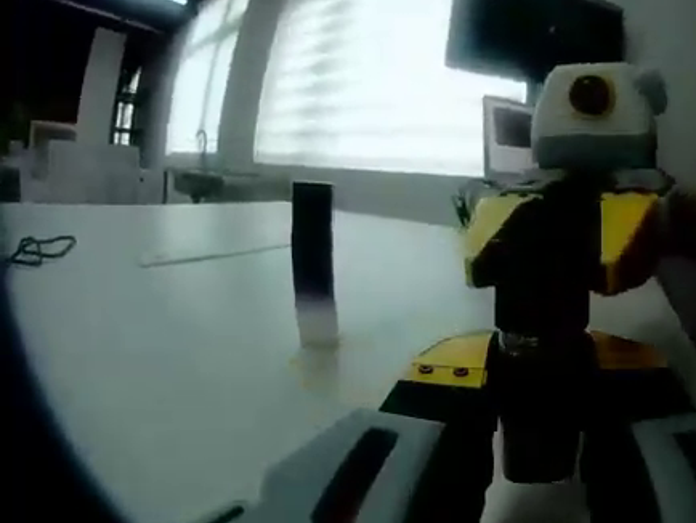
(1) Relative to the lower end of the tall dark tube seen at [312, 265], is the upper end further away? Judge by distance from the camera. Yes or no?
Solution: no
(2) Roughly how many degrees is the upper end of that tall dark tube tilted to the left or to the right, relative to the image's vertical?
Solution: 3° left
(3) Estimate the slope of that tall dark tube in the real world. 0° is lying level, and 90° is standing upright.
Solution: 90°
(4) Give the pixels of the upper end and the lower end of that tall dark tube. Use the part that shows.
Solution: [313, 182] and [320, 347]
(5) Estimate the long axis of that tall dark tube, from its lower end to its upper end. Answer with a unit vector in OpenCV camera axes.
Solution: (0.00, -0.97, -0.26)
